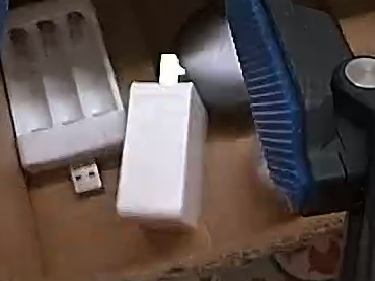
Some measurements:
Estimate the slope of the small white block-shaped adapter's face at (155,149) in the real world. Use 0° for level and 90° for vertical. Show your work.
Normal (right, down, forward): (0.00, -0.26, -0.97)
Up: (0.05, -0.26, -0.97)
Result: 3°
